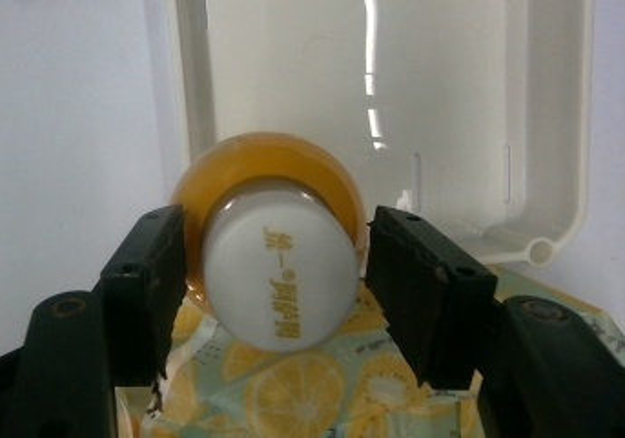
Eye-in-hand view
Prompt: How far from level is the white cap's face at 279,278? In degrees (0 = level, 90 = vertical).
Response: 4°

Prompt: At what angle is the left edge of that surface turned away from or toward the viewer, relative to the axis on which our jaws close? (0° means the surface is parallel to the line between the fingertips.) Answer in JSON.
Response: {"direction": "away", "degrees": 2}

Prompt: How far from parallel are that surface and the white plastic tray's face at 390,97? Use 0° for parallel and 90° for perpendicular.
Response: 5°

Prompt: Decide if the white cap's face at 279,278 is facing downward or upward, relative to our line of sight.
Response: down

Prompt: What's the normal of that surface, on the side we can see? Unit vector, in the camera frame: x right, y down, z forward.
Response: x=0.16, y=0.23, z=-0.96

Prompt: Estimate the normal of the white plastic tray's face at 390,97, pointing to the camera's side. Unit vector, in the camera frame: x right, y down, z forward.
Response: x=0.19, y=0.14, z=-0.97

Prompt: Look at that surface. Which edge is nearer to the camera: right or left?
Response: left

